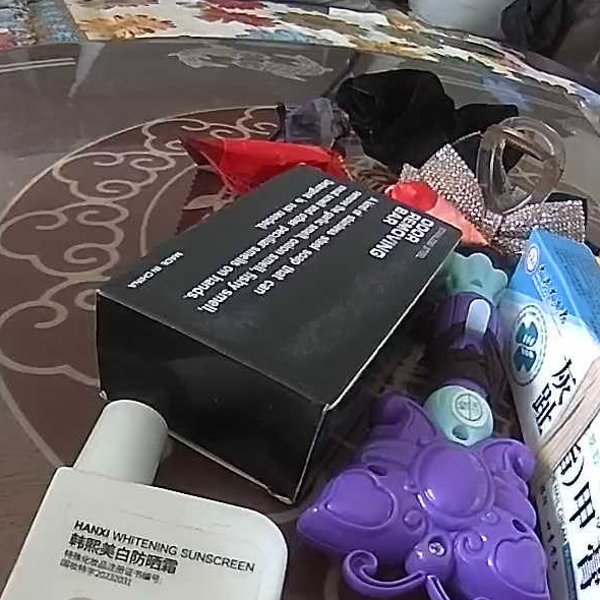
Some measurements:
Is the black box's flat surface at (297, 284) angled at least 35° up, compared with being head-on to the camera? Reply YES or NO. YES
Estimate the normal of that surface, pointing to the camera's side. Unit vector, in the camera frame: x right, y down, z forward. x=0.19, y=-0.80, z=-0.57
